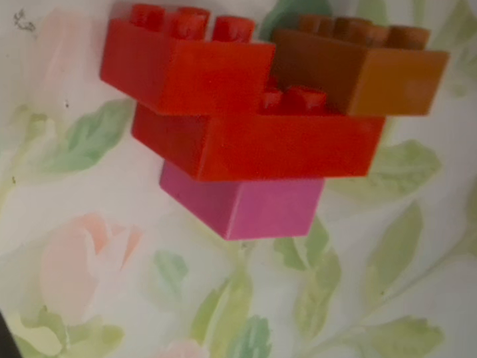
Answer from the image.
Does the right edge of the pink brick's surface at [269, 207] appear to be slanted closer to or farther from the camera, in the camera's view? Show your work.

Normal (right, down, forward): [0.67, 0.44, -0.60]
Result: farther

